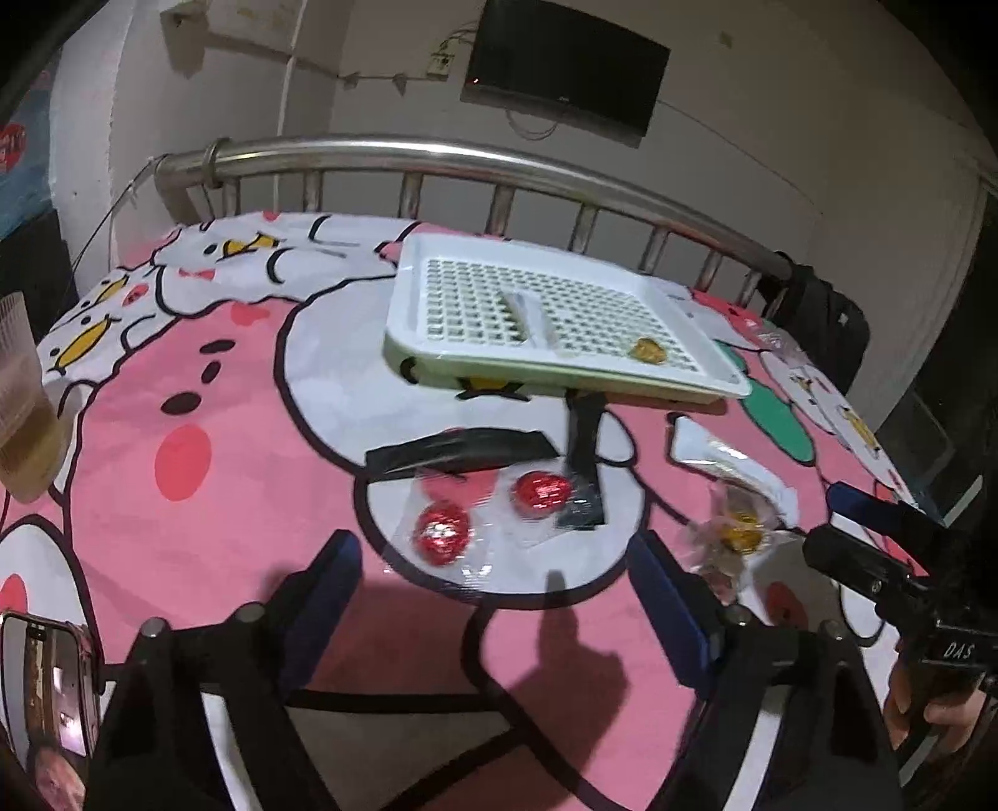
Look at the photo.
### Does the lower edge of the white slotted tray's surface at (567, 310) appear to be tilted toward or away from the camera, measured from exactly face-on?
toward the camera

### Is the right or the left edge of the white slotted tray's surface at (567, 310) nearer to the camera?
the left edge

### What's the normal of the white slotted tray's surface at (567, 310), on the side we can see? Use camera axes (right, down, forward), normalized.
(0.22, -0.75, -0.63)

